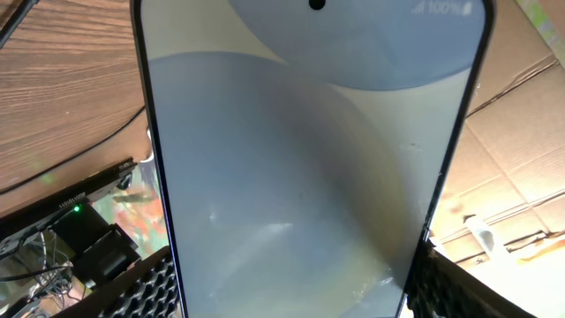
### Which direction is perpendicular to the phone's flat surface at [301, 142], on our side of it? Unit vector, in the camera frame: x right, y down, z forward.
(-0.02, 0.40, -0.91)

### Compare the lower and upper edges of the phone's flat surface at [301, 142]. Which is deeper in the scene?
lower

